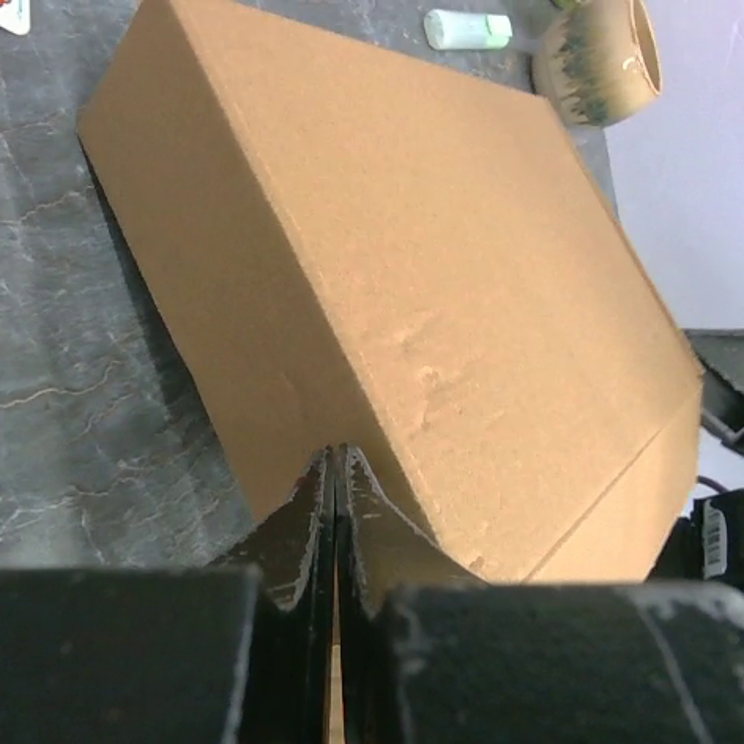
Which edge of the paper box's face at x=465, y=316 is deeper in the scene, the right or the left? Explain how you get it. Normal (right, down, forward): [0.68, -0.38, -0.63]
Result: The right edge
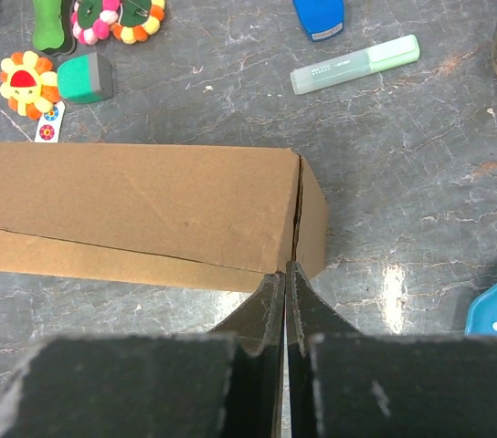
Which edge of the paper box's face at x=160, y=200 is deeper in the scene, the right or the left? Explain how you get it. Normal (right, down, forward): [-0.23, -0.42, -0.88]
Result: The left edge
